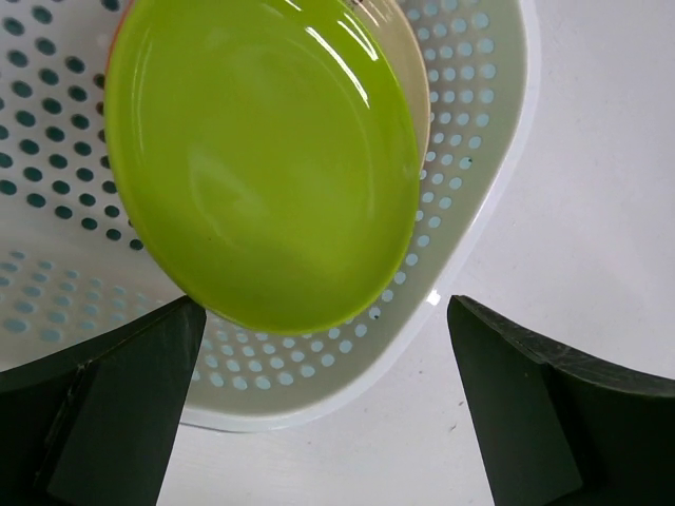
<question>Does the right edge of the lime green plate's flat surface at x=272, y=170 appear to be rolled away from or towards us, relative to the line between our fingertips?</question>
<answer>Away</answer>
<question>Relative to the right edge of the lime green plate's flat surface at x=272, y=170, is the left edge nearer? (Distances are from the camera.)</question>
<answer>Yes</answer>
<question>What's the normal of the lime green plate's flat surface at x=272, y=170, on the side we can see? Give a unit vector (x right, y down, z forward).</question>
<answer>x=0.38, y=0.11, z=-0.92</answer>
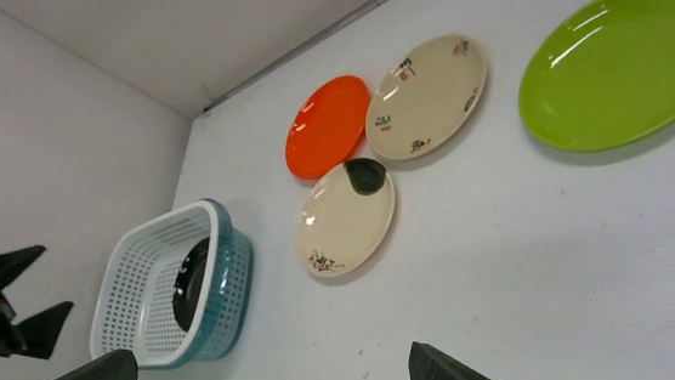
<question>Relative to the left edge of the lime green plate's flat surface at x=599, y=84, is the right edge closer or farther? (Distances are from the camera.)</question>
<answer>Closer</answer>
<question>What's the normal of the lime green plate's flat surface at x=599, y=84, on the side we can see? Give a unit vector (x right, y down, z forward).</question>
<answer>x=-0.63, y=-0.42, z=-0.65</answer>
